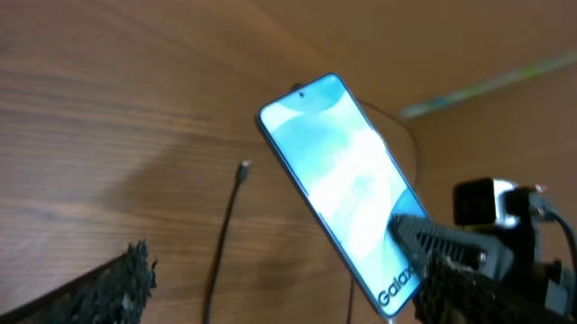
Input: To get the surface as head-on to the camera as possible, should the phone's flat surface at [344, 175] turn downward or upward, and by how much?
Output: Turn it 10° downward
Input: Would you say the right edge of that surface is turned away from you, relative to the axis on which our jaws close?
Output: Yes
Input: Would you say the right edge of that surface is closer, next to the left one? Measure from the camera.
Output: No
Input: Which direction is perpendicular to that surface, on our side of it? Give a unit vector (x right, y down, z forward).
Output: x=0.38, y=-0.18, z=-0.91
